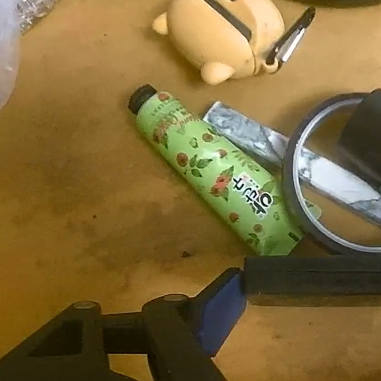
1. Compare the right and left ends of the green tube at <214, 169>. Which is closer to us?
Right
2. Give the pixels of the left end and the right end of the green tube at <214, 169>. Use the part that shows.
<136, 90> and <295, 246>
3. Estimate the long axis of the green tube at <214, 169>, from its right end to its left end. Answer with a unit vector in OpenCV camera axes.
[-0.69, -0.68, 0.25]
